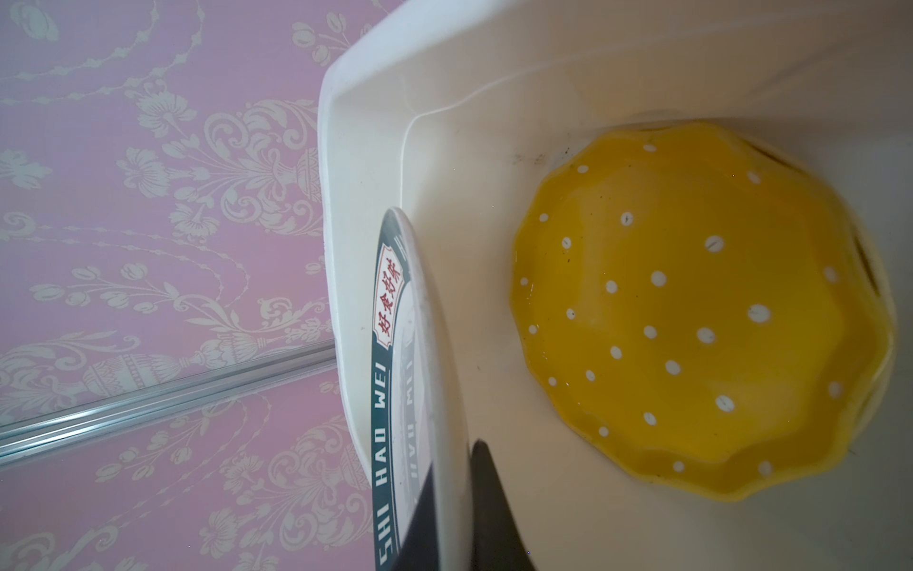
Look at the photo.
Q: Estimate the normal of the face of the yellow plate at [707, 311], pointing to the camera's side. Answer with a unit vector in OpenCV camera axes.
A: (-0.84, 0.18, -0.52)
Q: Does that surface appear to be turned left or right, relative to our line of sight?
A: Left
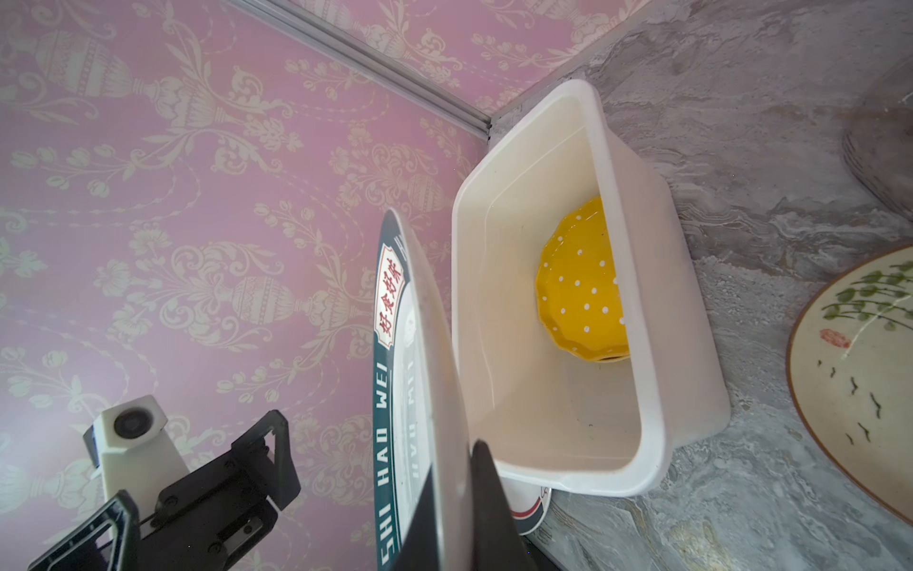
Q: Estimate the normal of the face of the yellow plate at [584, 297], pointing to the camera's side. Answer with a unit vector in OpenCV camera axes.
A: (-0.83, -0.18, -0.53)
